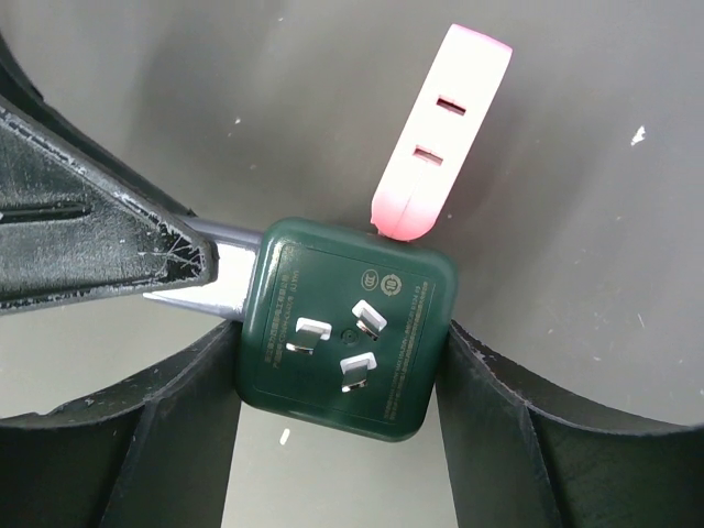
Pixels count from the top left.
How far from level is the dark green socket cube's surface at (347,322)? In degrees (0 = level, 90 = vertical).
13°
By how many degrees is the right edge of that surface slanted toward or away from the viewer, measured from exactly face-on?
3° toward the viewer
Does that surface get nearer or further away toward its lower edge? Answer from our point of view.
further away
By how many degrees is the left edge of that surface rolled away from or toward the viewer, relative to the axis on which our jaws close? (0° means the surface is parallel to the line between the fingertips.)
3° away from the viewer
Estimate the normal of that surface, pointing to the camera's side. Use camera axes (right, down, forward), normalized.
(-0.04, 0.07, -1.00)
